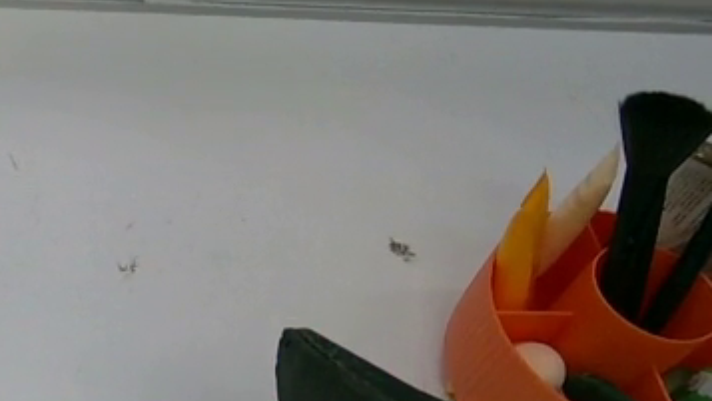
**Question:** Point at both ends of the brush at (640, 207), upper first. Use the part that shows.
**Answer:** (665, 93) and (615, 317)

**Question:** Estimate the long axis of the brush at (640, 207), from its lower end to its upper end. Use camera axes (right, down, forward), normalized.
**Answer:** (0.01, -0.89, -0.46)

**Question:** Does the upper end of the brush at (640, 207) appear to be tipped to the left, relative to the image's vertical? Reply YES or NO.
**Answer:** NO

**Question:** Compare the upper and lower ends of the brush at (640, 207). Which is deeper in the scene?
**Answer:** lower

